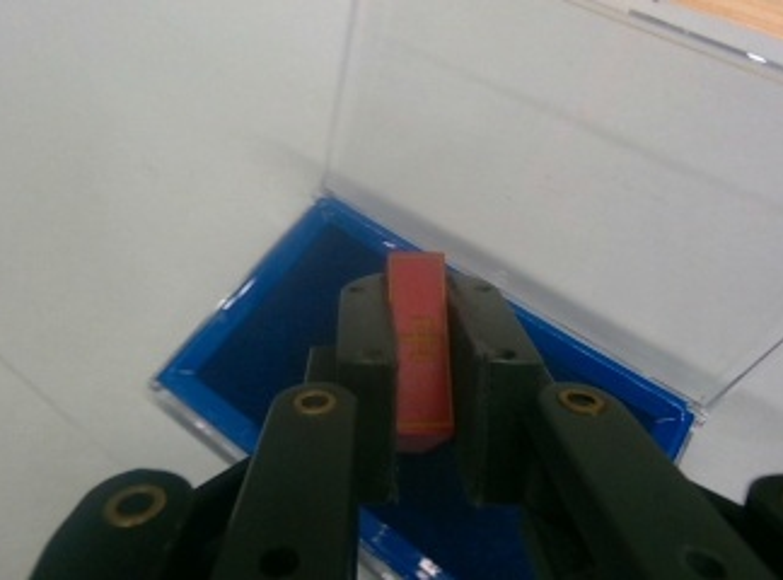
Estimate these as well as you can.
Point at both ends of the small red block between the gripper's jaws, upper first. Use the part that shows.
(415,251) and (428,450)
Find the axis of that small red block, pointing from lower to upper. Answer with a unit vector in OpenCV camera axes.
(-0.04, -0.90, 0.43)
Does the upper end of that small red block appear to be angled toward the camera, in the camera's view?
no
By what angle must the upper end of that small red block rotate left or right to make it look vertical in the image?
turn it right by 4°
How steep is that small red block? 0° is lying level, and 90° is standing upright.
1°
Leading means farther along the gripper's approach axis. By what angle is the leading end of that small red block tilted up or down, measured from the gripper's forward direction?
up by 46°
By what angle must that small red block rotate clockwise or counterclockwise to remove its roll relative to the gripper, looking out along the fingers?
turn it clockwise by 2°
